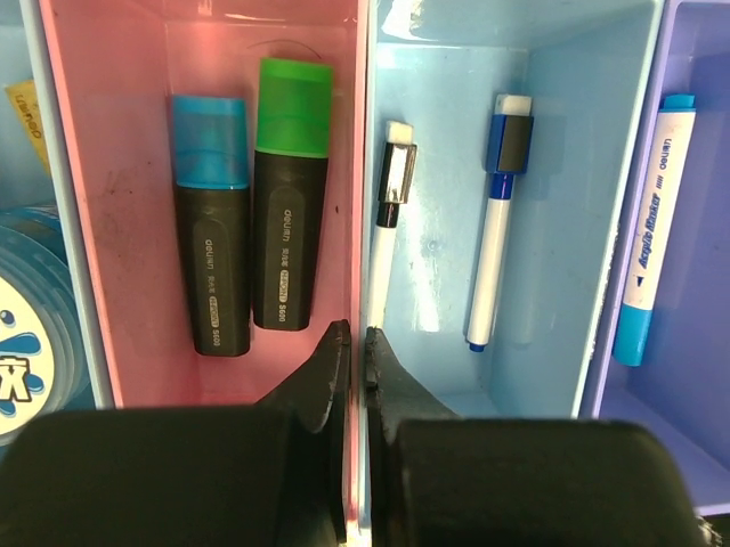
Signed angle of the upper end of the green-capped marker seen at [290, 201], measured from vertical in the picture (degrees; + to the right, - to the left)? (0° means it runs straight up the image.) 4
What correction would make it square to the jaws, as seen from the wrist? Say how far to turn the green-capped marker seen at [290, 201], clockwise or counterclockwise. Turn it counterclockwise by 7 deg
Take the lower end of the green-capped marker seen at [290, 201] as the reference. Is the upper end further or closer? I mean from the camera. Closer
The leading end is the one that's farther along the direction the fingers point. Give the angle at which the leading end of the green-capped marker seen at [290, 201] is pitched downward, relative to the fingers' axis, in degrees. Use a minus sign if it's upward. -63
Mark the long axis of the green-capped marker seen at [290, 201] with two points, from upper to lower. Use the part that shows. [299, 61] and [282, 329]
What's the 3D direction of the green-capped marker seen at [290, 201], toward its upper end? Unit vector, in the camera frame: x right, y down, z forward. (0.13, -0.92, -0.37)
